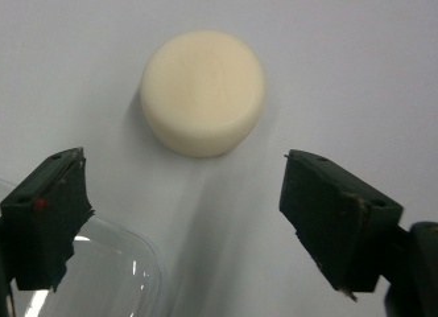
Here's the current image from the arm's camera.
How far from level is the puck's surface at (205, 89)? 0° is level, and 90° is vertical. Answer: 2 degrees
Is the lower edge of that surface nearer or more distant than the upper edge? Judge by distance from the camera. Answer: nearer
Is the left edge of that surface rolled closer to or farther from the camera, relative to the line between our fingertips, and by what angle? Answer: farther by 5 degrees
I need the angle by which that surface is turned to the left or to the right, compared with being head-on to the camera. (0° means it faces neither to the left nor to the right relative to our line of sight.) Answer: right by 4 degrees
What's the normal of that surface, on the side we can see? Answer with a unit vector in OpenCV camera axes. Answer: (0.12, -0.26, -0.96)
